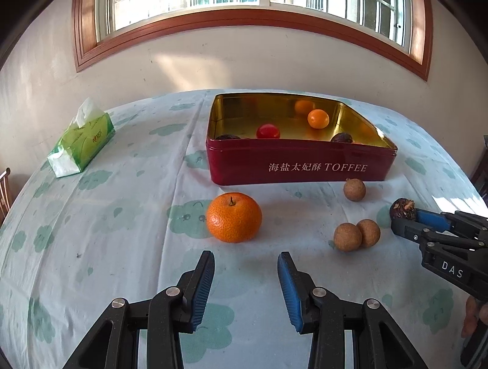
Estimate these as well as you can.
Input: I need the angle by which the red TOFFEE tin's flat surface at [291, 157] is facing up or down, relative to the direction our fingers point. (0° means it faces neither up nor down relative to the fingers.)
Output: 31 deg down
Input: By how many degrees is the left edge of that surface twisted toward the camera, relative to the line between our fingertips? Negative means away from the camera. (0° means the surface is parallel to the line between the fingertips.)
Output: 4
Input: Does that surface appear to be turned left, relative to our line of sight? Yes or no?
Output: No
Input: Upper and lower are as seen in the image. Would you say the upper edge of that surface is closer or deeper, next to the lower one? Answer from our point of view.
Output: Closer
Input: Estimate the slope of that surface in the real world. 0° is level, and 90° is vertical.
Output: 88 deg
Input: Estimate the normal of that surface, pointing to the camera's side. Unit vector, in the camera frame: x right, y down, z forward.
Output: (0.07, 0.64, -0.76)
